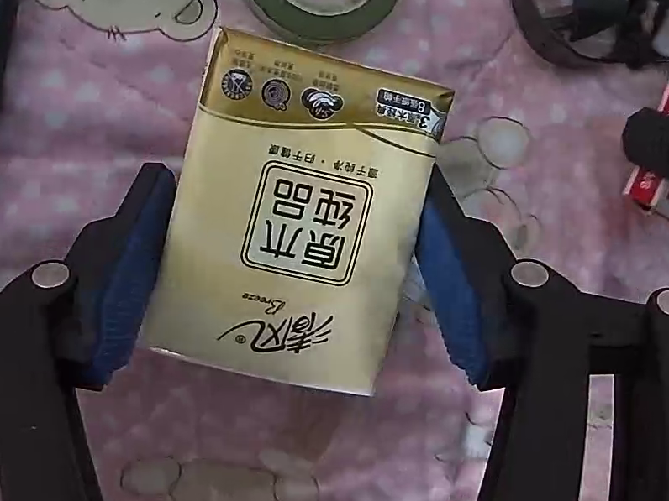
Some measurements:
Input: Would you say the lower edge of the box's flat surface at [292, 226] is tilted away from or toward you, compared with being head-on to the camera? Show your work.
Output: Normal (right, down, forward): [0.13, 0.28, -0.95]
Result: away
